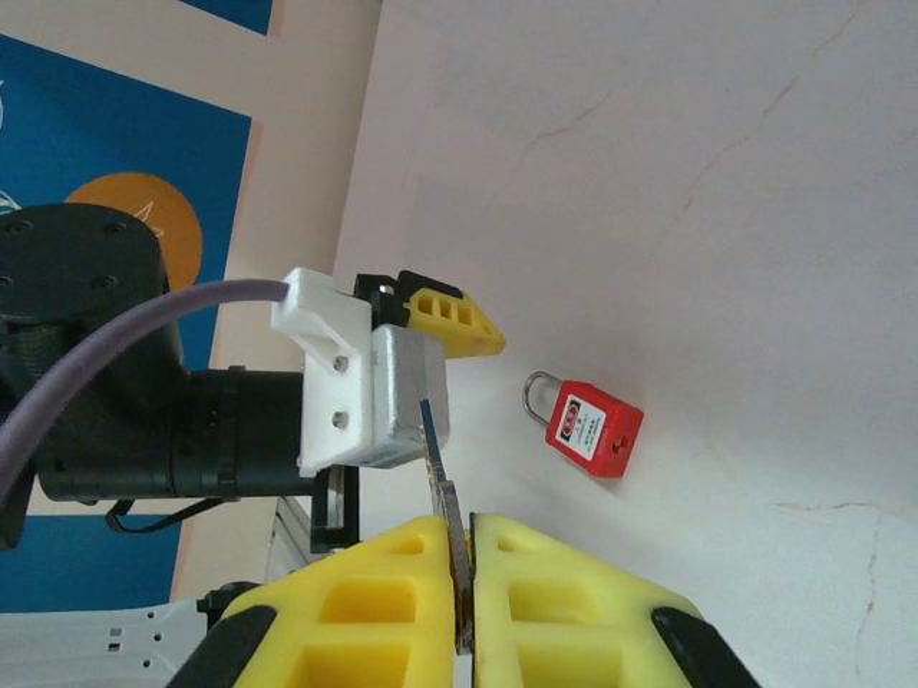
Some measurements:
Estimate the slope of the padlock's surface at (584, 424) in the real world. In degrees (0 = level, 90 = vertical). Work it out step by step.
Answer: Normal (right, down, forward): [-0.84, -0.15, -0.52]
Up: [-0.84, -0.15, -0.52]
Result: 1 degree.
